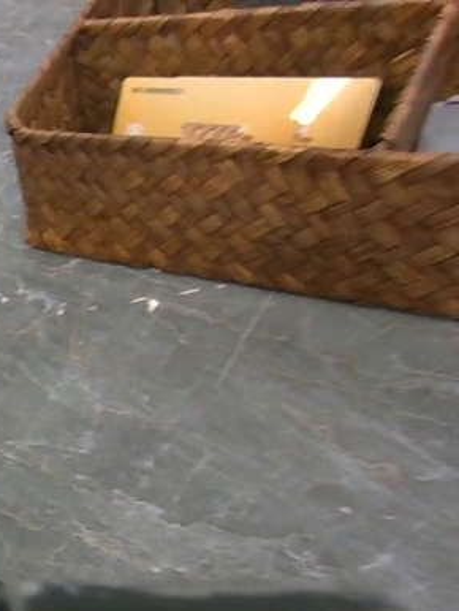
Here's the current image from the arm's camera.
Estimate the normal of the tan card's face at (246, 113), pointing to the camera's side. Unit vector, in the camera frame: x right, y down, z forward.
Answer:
(-0.22, 0.17, -0.96)
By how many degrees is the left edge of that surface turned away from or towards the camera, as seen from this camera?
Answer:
Away by 12°
